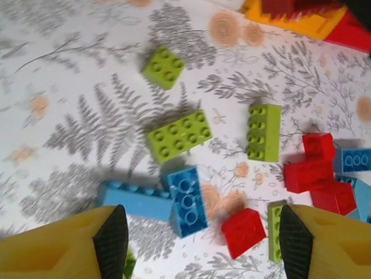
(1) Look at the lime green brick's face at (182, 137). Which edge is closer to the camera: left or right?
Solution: The left edge.
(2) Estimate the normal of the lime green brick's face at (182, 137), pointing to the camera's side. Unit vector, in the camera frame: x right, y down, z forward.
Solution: (0.41, 0.00, -0.91)
